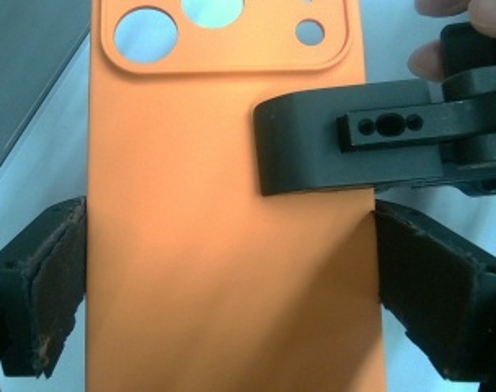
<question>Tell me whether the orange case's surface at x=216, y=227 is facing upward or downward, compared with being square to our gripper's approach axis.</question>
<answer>up</answer>
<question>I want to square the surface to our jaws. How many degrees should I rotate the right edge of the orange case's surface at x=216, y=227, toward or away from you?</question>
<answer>0°</answer>
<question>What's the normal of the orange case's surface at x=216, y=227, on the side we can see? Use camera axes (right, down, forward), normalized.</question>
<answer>[0.14, -0.06, -0.99]</answer>
